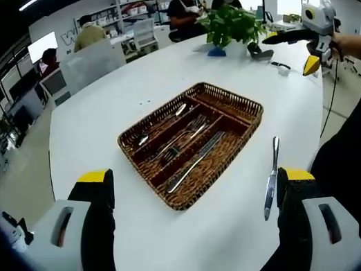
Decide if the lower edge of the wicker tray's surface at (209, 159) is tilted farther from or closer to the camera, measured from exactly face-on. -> Closer
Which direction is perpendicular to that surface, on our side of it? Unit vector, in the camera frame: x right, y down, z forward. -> [-0.16, -0.63, -0.76]
